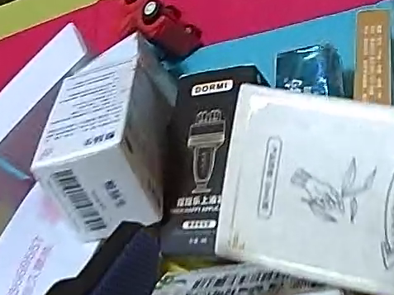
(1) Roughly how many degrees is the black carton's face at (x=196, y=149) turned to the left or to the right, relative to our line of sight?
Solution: to the left by 42°
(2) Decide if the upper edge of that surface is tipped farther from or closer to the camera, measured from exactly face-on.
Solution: farther from the camera
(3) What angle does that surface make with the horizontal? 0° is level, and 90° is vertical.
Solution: 11°
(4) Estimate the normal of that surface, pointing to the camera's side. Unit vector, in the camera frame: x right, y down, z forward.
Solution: [-0.63, -0.32, -0.70]
